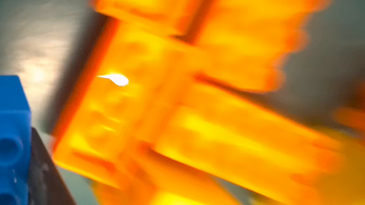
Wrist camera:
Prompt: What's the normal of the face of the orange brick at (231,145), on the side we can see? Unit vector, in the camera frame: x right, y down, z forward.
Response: [0.55, 0.47, -0.69]

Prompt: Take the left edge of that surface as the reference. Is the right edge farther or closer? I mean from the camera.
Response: Farther

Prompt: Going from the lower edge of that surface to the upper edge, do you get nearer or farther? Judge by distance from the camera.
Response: Nearer

